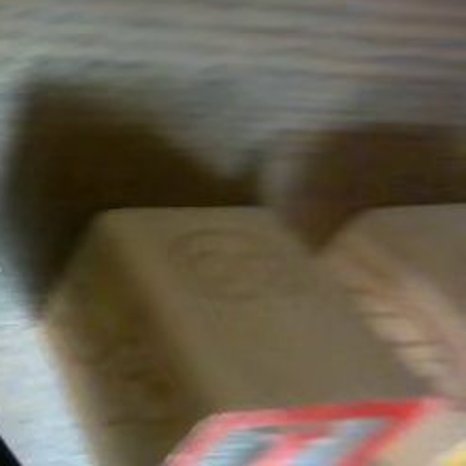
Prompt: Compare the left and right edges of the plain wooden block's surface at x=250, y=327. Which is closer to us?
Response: left

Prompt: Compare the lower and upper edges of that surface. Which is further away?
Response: upper

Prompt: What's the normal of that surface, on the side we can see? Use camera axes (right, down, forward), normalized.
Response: (0.46, -0.61, -0.64)

